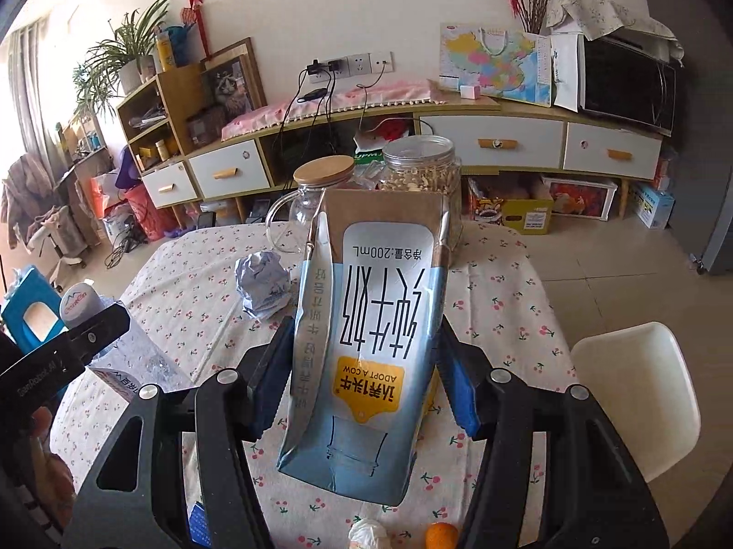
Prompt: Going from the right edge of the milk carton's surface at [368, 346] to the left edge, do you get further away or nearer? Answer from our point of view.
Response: further away

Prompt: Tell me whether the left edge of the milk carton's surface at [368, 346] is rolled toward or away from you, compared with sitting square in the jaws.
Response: away

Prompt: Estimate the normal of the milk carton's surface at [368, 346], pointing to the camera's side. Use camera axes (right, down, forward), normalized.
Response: (-0.22, -0.18, -0.96)

